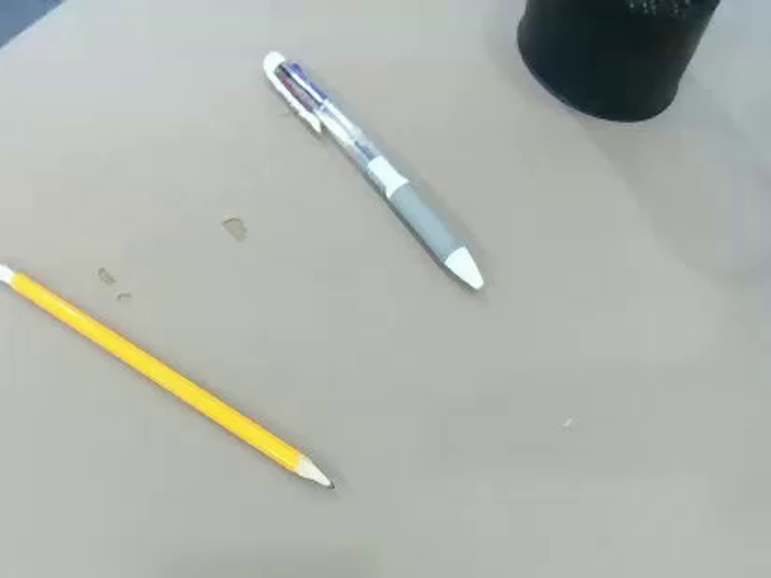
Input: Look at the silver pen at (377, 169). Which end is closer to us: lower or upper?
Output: lower
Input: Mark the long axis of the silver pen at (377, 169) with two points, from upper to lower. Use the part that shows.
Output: (265, 57) and (480, 288)
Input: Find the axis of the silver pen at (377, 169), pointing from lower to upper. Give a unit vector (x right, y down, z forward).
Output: x=-0.61, y=-0.75, z=0.27
